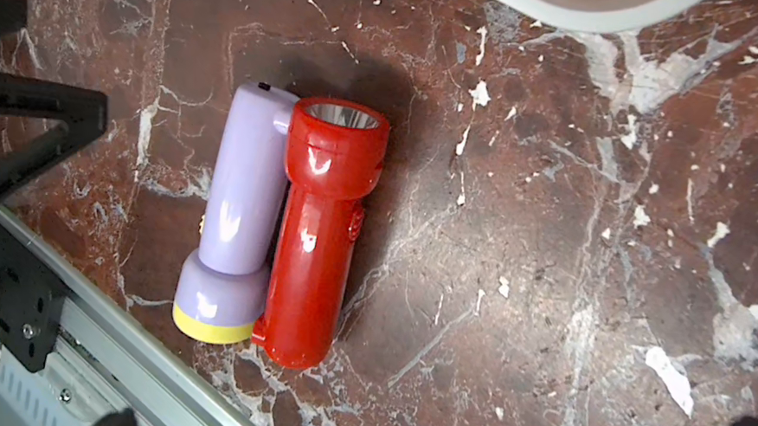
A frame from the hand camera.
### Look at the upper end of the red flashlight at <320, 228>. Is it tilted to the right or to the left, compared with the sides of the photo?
right

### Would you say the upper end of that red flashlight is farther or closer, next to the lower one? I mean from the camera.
closer

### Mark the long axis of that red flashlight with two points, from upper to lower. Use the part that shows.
<346, 101> and <293, 368>

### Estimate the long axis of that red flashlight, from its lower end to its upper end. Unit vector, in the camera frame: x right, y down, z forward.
(0.21, -0.86, -0.47)

